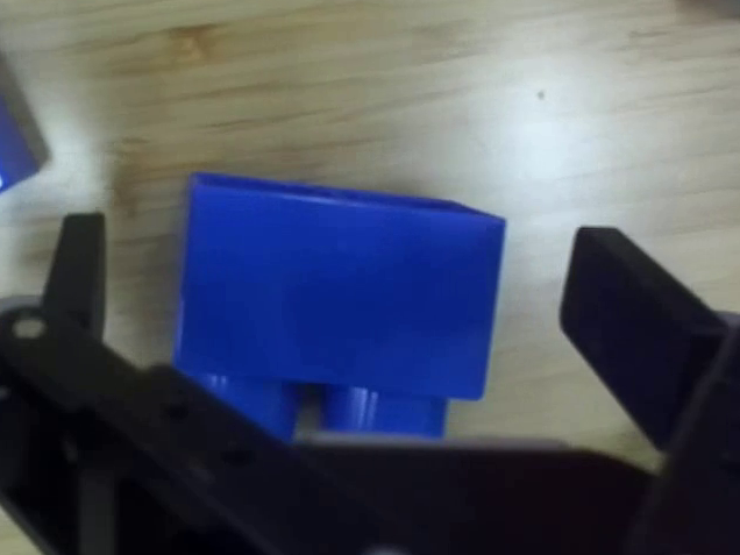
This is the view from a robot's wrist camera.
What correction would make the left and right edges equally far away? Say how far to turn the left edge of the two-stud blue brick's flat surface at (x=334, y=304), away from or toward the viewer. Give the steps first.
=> Normal (right, down, forward): x=0.17, y=0.21, z=-0.96
Result: turn it away from the viewer by 8°
